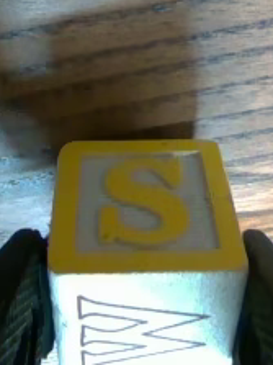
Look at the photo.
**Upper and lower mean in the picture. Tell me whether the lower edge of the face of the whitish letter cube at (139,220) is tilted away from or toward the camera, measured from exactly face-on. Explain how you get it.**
Normal (right, down, forward): x=0.03, y=-0.67, z=-0.74
Result: toward the camera

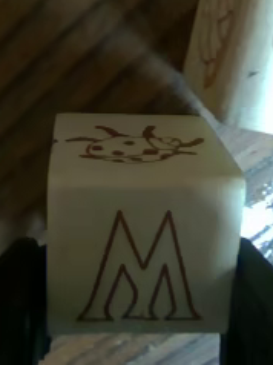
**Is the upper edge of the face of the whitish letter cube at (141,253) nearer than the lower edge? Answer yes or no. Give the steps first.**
Normal (right, down, forward): x=0.08, y=0.36, z=-0.93
Result: yes

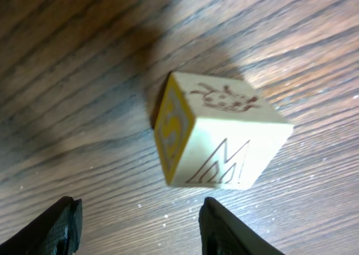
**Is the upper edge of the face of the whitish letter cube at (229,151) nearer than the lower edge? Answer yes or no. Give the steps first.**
Normal (right, down, forward): x=0.23, y=0.59, z=-0.77
Result: yes

